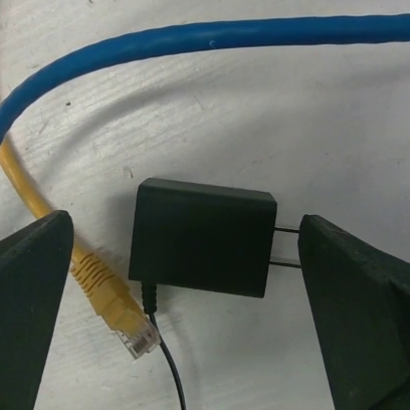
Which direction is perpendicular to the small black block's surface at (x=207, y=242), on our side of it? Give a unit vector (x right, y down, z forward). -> x=-0.01, y=0.20, z=-0.98
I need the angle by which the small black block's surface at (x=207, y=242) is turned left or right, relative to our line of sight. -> 0 degrees
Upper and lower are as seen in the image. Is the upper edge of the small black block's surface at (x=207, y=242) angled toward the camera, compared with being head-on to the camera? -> Yes
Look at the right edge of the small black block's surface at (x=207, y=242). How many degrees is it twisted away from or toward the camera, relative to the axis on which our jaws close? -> Toward the camera by 2 degrees
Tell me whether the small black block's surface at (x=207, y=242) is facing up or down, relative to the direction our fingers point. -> Up
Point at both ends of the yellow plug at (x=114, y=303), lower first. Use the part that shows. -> (x=149, y=351) and (x=80, y=256)
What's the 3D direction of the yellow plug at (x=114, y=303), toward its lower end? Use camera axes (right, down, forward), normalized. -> x=0.64, y=0.74, z=-0.19
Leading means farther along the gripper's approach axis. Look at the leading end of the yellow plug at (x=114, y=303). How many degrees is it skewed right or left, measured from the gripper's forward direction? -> Left by 41 degrees
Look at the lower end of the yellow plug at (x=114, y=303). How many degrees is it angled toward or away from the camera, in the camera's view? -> Toward the camera by 9 degrees
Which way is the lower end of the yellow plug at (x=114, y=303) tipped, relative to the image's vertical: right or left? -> Right
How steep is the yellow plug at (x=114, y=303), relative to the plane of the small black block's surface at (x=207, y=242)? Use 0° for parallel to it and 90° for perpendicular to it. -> 19 degrees
